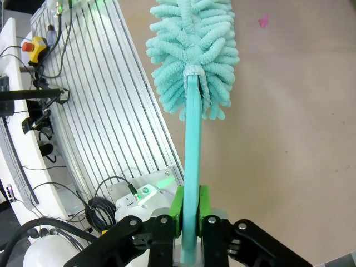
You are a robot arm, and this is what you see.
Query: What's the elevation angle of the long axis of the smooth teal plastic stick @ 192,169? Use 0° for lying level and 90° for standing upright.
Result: 20 deg
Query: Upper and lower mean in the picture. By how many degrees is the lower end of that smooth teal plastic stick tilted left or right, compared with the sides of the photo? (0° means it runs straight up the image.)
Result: 2 deg left
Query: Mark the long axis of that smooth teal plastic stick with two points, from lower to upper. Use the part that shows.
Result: 187,263 and 194,75
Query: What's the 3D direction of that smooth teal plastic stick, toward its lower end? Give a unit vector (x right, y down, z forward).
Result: [-0.04, 0.98, -0.17]
